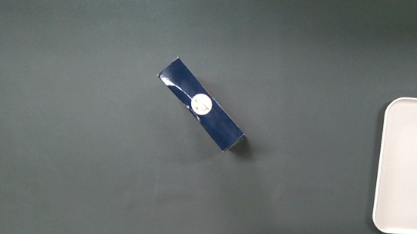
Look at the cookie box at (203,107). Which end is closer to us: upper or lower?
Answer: the lower end
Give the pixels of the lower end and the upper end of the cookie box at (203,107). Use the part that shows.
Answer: (235,144) and (167,66)
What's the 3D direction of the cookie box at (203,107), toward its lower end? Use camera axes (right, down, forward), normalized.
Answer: x=0.65, y=0.75, z=-0.13
